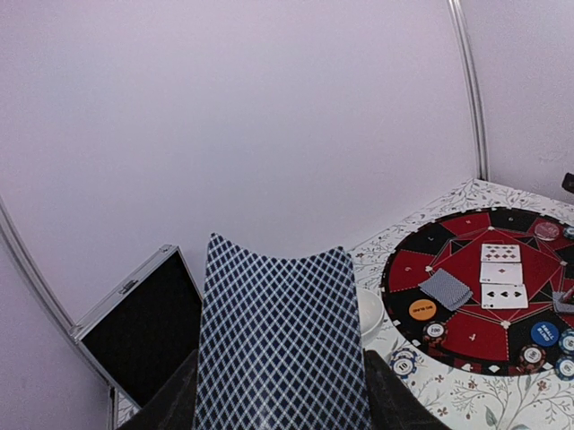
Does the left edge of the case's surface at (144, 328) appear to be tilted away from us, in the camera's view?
no
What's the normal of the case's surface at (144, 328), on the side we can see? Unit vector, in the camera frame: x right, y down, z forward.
(0.90, 0.06, -0.43)
